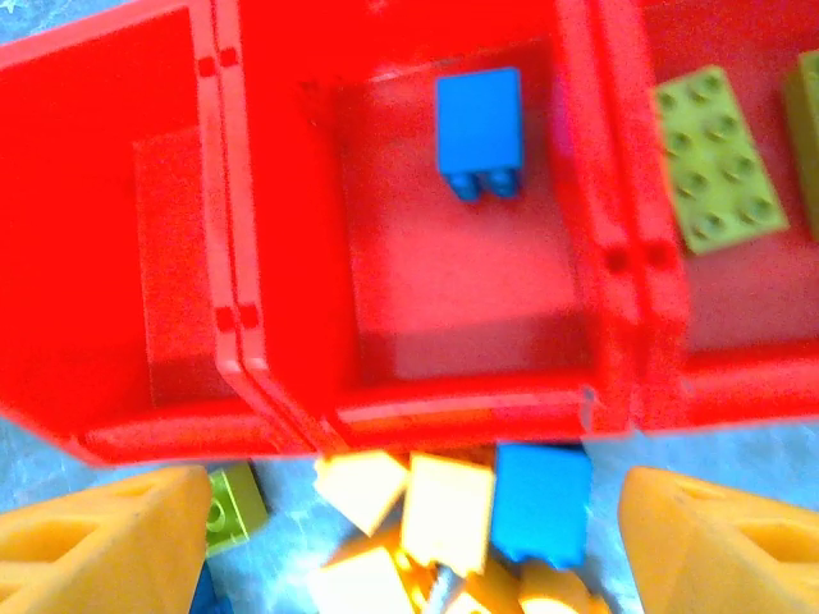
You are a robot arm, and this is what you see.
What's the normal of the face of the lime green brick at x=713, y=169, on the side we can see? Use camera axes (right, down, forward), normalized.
(-0.25, -0.03, -0.97)
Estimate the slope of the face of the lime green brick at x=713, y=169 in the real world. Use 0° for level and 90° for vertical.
1 degree
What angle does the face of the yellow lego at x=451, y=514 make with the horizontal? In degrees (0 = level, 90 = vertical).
1 degree
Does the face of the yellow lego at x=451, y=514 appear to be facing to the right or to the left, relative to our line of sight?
left
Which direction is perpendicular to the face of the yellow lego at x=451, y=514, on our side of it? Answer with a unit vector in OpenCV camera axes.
(-0.26, -0.04, -0.97)
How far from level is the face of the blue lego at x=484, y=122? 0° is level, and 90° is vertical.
3 degrees
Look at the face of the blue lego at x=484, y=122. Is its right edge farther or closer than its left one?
closer
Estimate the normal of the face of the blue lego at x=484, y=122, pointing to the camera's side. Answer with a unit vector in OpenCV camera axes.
(-0.32, -0.01, -0.95)
